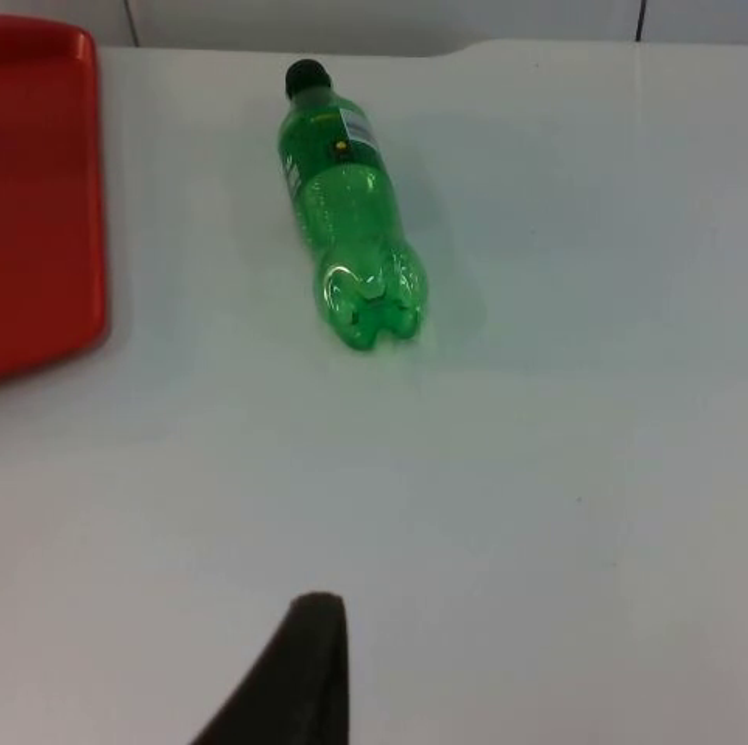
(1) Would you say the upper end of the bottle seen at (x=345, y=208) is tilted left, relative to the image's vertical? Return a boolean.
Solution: true
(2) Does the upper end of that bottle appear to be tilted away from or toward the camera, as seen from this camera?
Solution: away from the camera
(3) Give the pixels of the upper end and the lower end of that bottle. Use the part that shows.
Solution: (x=298, y=61) and (x=389, y=343)
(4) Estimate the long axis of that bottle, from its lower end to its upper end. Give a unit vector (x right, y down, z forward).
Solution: [-0.24, -0.78, 0.58]
